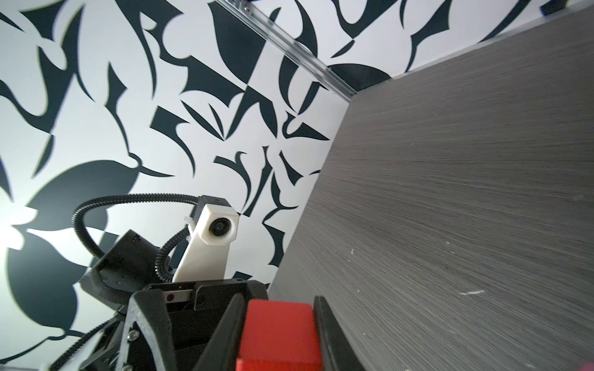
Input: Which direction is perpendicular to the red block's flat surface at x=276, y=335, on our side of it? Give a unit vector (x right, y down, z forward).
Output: (0.07, -0.98, -0.19)
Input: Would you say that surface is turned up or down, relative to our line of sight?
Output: up
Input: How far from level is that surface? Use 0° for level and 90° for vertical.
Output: 66°
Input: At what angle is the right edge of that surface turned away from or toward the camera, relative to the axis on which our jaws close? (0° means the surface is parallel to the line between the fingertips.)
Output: 3° away
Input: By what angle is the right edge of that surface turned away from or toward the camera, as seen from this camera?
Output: 3° away
